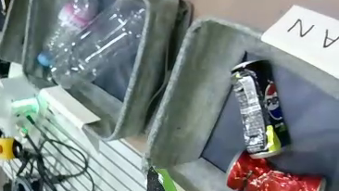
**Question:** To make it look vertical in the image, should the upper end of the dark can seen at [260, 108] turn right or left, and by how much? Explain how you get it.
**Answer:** Ends: upper [247, 61]; lower [270, 156]
Result: Turn it 14 degrees right

